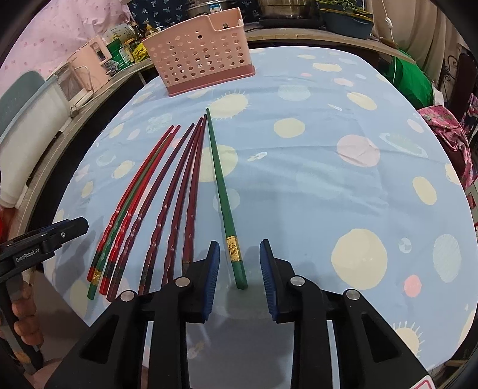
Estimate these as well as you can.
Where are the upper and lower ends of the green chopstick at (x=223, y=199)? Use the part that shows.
(x=207, y=108) and (x=242, y=289)
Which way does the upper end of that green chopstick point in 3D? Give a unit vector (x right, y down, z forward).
x=-0.20, y=-0.79, z=0.57
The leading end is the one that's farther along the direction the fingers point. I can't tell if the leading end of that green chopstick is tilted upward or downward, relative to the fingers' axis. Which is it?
Up.
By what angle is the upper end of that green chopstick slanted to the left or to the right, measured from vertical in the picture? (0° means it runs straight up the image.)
11 degrees left.
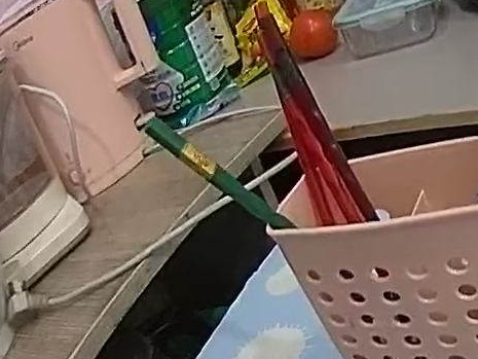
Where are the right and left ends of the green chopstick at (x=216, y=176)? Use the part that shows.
(x=290, y=231) and (x=145, y=119)
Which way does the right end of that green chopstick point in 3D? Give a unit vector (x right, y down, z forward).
x=0.77, y=0.57, z=0.29
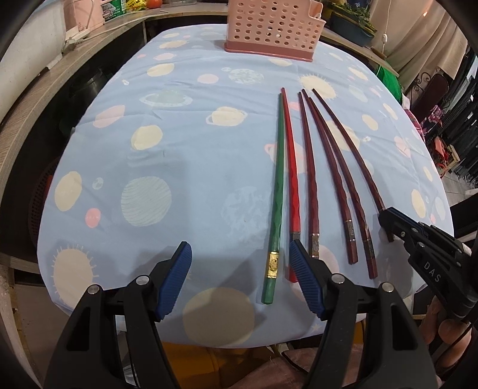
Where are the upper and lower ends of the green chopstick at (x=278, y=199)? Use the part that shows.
(x=280, y=94) and (x=266, y=304)
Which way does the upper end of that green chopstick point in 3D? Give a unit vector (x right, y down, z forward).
x=0.15, y=-0.89, z=0.43
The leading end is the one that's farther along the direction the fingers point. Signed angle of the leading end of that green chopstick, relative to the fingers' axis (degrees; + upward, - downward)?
49
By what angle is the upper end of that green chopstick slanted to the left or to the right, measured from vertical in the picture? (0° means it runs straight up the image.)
4 degrees right.
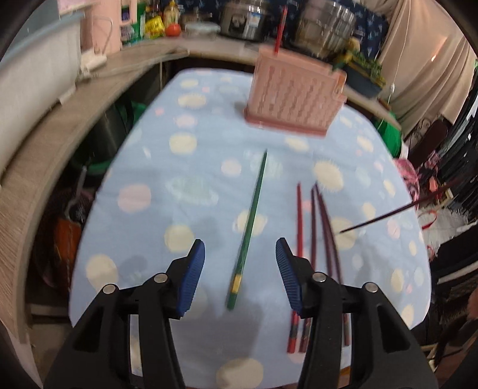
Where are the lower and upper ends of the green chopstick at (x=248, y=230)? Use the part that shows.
(x=229, y=309) and (x=265, y=149)
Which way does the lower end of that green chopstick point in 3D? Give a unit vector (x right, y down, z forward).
x=-0.23, y=0.80, z=-0.55
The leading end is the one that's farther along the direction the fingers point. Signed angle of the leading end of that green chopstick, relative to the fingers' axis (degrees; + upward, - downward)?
40
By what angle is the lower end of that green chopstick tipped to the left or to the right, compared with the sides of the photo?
13 degrees left.
